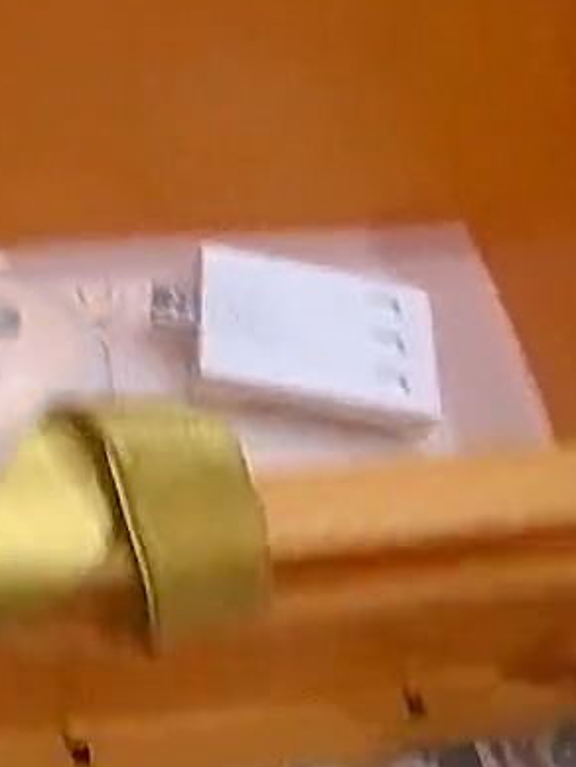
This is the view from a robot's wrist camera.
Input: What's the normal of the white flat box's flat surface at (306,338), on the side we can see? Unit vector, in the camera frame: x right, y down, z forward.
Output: x=0.29, y=-0.54, z=-0.79
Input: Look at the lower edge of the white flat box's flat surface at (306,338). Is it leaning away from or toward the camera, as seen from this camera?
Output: toward the camera
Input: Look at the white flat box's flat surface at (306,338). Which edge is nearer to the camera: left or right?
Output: the left edge
